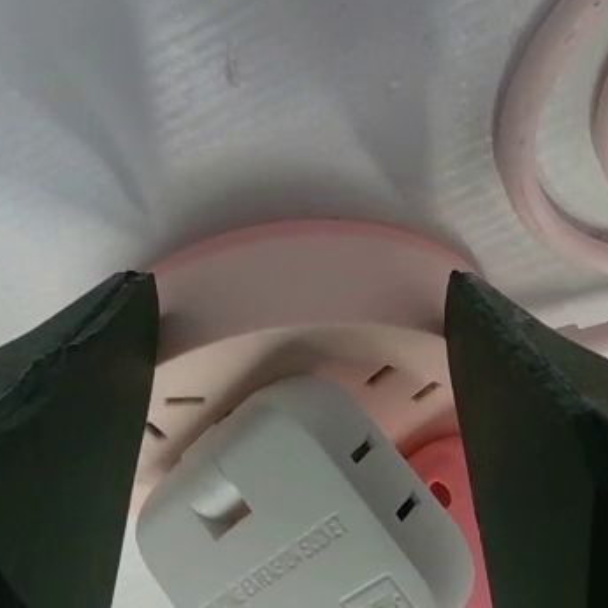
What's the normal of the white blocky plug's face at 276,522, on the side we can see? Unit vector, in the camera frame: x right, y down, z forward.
[-0.23, 0.17, -0.96]
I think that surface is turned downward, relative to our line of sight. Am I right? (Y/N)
Y
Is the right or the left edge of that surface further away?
Left.
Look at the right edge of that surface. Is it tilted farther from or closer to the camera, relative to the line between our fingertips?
Closer.
